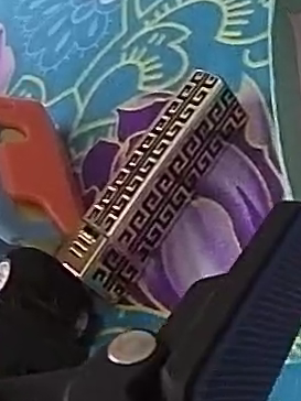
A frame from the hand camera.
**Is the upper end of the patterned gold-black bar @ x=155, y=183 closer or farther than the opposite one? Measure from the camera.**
Farther.

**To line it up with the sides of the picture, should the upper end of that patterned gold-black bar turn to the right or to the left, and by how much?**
Turn it 36° left.

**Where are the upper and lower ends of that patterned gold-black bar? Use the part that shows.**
x=229, y=85 and x=86, y=283

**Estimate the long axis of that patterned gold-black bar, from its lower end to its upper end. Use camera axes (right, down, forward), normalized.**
[0.60, -0.79, 0.15]

